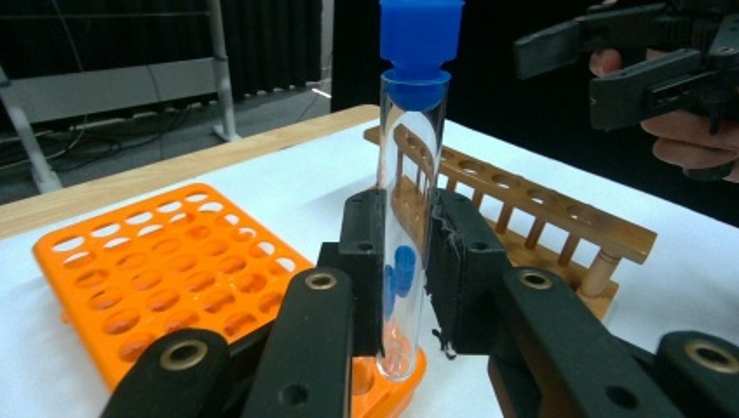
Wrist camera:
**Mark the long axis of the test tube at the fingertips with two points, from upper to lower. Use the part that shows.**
<415, 71> and <396, 380>

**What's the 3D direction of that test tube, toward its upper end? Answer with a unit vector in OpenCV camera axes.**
(0.00, -0.86, -0.50)

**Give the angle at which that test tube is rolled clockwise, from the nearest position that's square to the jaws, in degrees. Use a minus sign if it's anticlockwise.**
0

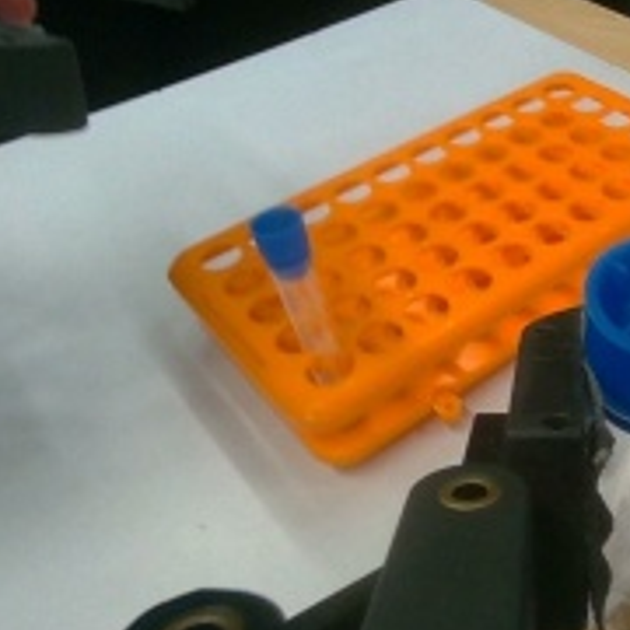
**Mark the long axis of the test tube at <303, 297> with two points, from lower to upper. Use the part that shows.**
<336, 382> and <269, 208>

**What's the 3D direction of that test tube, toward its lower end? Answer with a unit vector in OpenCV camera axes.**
(0.23, 0.64, 0.73)

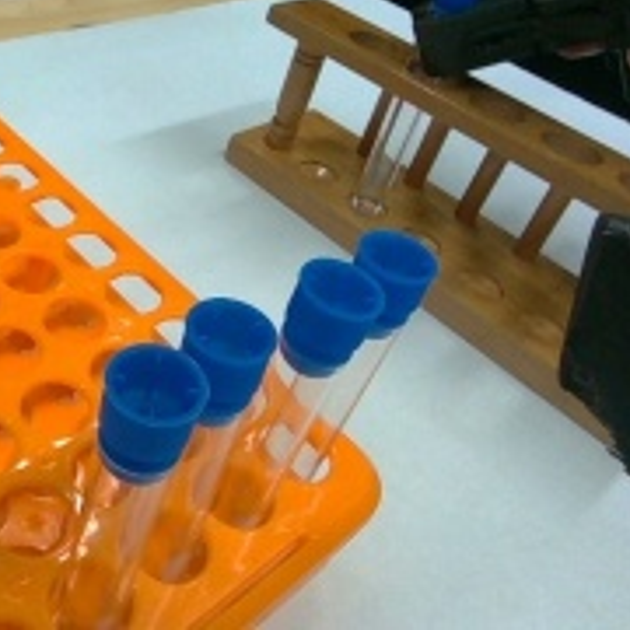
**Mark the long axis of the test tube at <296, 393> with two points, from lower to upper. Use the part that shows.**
<241, 529> and <349, 263>

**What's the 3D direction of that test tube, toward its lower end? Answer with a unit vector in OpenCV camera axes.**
(-0.27, 0.70, 0.66)

